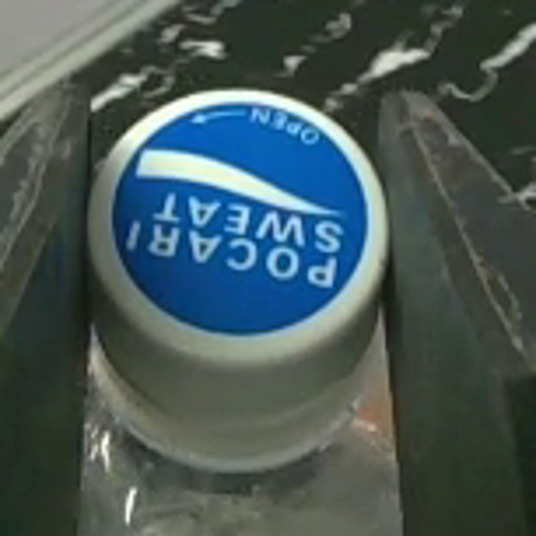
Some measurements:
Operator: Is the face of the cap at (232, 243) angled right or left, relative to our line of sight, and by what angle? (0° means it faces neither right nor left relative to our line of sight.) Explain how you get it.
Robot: Normal (right, down, forward): x=0.09, y=-0.38, z=-0.92
Result: 4° right.
